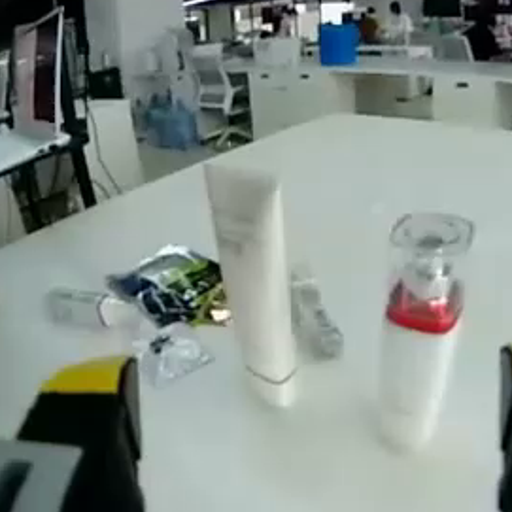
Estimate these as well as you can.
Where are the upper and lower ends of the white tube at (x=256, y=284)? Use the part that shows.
(x=238, y=159) and (x=280, y=407)
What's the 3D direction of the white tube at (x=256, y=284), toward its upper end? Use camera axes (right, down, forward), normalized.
(-0.13, -0.88, -0.46)
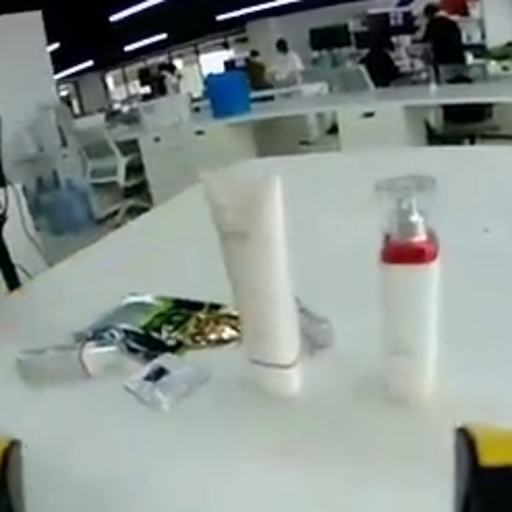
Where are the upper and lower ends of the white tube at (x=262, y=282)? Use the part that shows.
(x=241, y=167) and (x=282, y=397)
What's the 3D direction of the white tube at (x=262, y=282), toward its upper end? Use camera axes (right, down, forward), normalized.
(-0.17, -0.92, -0.35)
